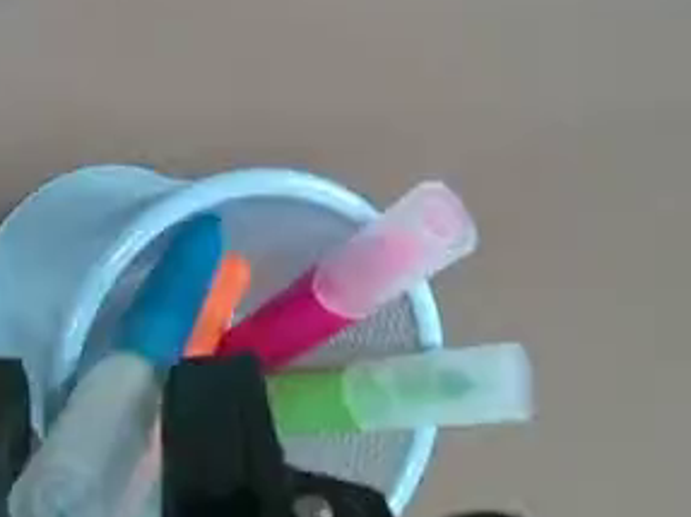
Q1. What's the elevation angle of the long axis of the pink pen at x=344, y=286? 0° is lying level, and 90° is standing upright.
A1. 47 degrees.

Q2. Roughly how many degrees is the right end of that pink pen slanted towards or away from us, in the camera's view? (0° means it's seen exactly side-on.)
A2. 31 degrees towards.

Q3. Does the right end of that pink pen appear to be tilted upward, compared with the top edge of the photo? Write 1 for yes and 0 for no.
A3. 1

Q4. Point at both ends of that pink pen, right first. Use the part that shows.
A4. x=463, y=205 and x=226, y=366

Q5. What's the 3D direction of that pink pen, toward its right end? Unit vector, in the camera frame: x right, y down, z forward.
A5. [0.71, -0.51, -0.49]

